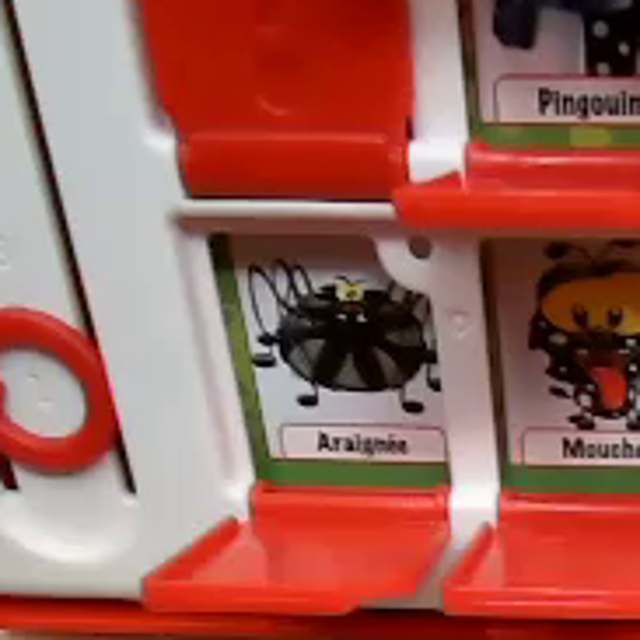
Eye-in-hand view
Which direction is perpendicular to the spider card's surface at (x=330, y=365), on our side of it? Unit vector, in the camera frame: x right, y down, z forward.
(-0.33, 0.24, -0.92)
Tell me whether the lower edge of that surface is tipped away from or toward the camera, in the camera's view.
away
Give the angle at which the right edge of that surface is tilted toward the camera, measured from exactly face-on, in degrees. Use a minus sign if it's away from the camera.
19
